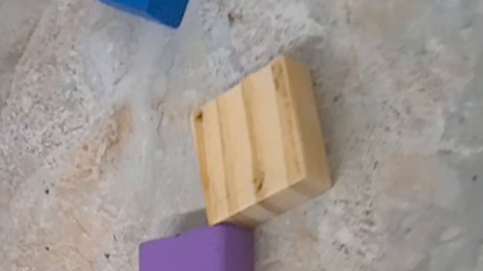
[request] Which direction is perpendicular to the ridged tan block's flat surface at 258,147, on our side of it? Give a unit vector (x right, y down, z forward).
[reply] (-0.55, -0.24, -0.80)
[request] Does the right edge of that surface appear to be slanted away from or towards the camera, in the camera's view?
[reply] Towards.
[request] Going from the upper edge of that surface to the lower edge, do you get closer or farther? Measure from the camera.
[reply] Closer.
